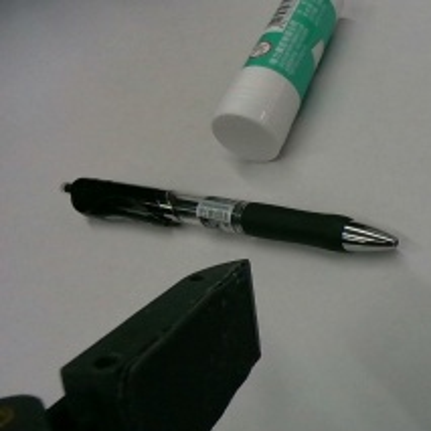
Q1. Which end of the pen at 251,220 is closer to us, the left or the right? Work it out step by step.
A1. Ends: left 62,192; right 397,241
Axis, right to left (right, down, forward): [-0.72, -0.11, 0.68]
Result: The right end.

